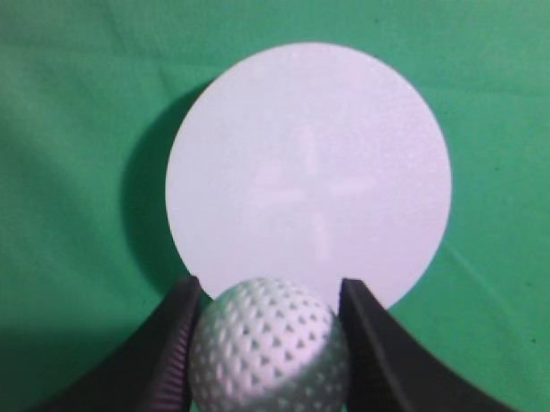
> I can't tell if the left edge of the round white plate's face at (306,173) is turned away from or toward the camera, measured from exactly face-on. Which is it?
Toward the camera.
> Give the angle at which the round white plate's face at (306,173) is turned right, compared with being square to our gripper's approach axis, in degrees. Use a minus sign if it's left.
5
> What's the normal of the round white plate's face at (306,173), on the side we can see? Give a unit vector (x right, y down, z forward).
(0.10, 0.07, -0.99)
